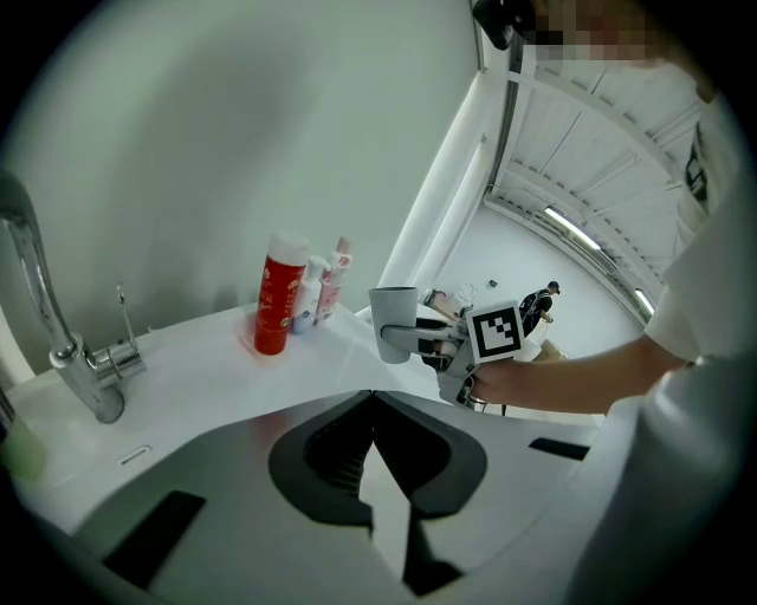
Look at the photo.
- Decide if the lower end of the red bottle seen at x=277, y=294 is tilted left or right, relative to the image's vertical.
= left
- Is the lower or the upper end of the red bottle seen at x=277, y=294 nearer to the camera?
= the upper end
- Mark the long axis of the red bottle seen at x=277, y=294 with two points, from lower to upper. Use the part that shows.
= x=268, y=355 and x=291, y=235
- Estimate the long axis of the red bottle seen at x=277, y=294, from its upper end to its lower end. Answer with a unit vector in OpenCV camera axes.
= (-0.41, 0.83, 0.37)
